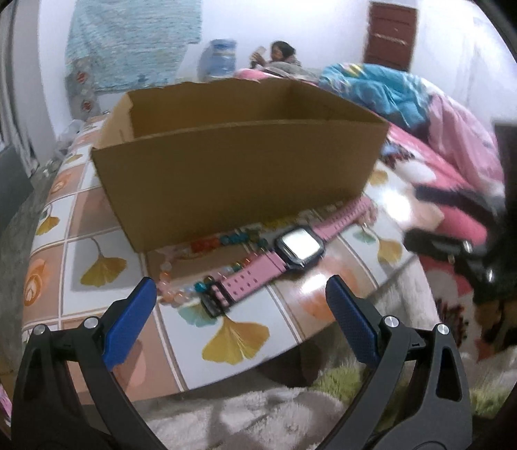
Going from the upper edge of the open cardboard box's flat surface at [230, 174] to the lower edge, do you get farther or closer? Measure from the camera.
farther
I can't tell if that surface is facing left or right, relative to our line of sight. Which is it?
right
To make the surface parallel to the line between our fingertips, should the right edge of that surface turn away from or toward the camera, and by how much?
turn it 20 deg toward the camera
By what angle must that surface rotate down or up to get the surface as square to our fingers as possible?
turn it 32 deg up
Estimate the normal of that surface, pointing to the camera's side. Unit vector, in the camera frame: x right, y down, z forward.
x=0.39, y=0.71, z=-0.58
